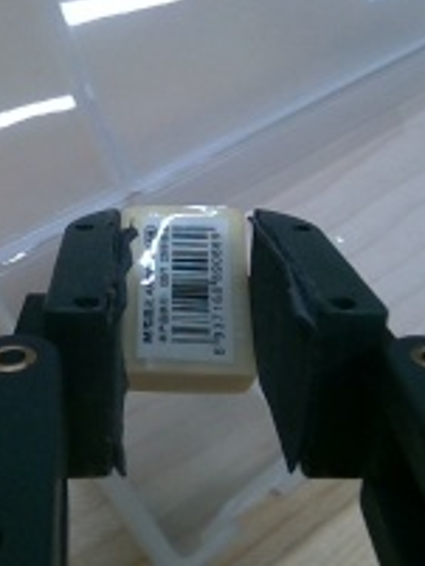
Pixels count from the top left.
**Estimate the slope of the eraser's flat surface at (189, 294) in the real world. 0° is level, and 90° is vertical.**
6 deg

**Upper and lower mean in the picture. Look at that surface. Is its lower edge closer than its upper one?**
yep

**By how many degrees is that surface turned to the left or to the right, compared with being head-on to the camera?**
6 deg right

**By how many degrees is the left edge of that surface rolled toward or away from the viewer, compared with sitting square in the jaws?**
1 deg toward

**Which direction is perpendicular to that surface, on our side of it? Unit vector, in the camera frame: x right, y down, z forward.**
(0.13, -0.46, -0.88)

